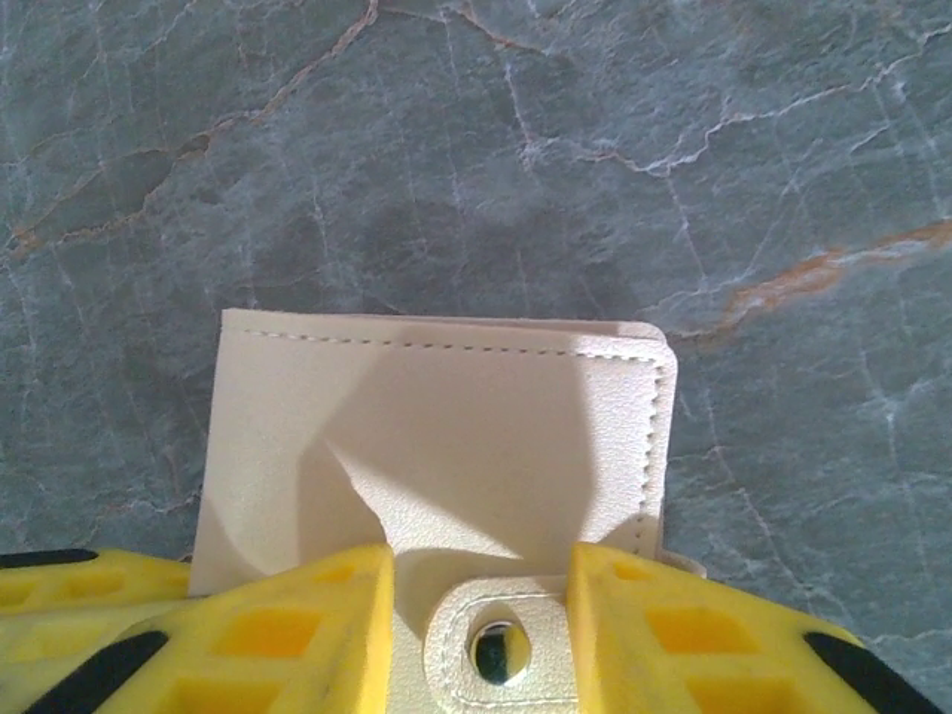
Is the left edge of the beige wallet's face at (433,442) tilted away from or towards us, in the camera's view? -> Away
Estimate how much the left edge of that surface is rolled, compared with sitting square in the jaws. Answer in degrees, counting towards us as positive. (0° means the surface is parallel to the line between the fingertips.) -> -5
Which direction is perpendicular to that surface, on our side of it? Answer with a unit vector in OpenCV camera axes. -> x=-0.09, y=-0.02, z=-1.00
